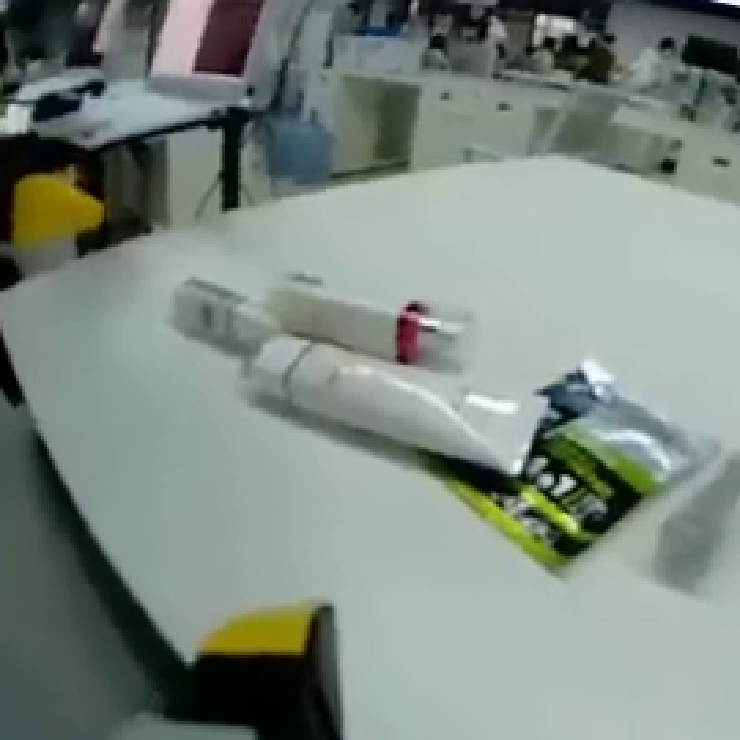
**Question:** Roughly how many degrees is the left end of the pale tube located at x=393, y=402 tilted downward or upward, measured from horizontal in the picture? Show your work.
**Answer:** Ends: left x=251, y=354; right x=538, y=444
Result: Up by 17°.

